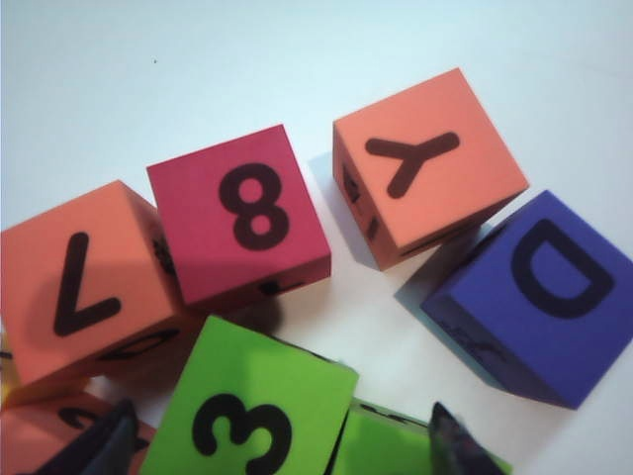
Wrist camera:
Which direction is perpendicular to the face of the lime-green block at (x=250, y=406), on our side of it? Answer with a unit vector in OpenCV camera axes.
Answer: (-0.02, -0.24, -0.97)
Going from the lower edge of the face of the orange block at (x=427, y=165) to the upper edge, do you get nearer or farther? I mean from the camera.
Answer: farther
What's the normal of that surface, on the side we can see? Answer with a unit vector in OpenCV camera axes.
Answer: (-0.02, -0.25, -0.97)
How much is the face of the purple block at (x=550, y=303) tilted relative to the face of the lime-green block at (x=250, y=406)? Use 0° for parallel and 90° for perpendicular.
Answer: 1°
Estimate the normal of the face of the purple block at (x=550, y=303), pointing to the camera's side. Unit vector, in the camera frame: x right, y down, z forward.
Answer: (-0.04, -0.25, -0.97)
